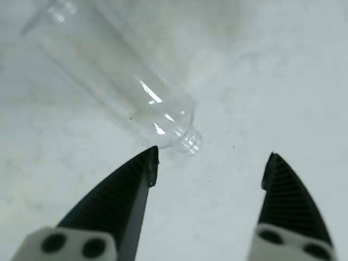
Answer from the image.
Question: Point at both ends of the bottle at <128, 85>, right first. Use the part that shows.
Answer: <196, 151> and <44, 3>

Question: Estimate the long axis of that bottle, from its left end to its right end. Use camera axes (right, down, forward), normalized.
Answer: [0.64, 0.62, 0.45]

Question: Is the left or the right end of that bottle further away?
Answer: right

